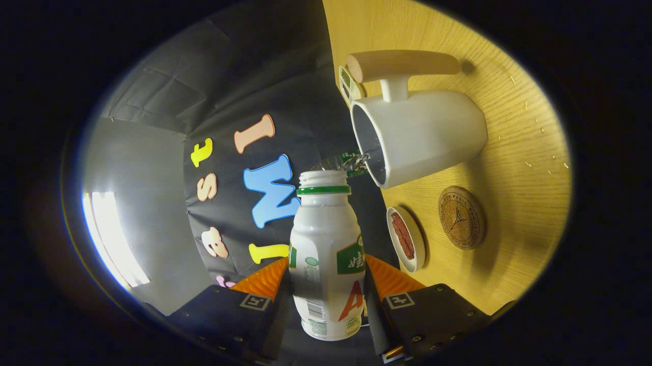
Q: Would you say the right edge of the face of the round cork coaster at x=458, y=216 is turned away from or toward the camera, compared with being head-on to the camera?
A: Toward
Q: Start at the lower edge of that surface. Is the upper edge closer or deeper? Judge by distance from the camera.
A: Closer
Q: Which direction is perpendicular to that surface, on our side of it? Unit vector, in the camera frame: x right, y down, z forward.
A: [-0.97, 0.26, 0.04]
